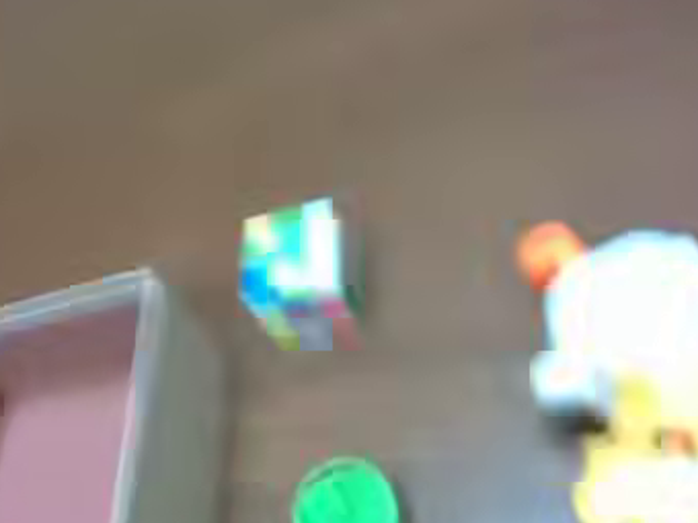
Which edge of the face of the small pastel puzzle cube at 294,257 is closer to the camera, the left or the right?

the right edge

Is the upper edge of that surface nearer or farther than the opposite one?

farther

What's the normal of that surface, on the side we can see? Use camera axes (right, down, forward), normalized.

(-0.32, -0.58, -0.74)

